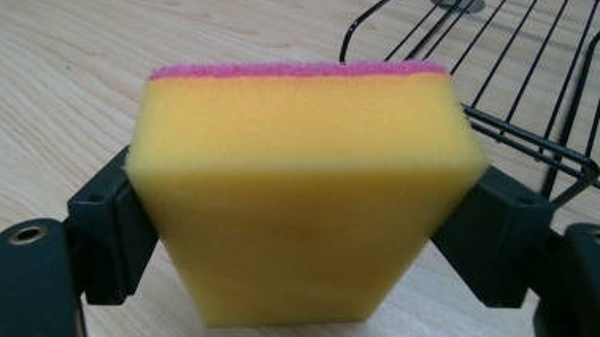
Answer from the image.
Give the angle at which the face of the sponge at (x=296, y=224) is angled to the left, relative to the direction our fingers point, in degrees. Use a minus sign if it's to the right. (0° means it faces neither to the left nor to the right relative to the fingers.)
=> -2
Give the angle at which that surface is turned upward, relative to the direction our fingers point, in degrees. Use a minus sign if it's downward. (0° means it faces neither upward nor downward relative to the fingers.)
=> -28
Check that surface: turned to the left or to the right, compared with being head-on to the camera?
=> Right.
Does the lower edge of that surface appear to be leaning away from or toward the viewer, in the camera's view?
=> Away.
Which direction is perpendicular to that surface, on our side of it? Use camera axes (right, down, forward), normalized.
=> [0.10, 0.76, -0.64]
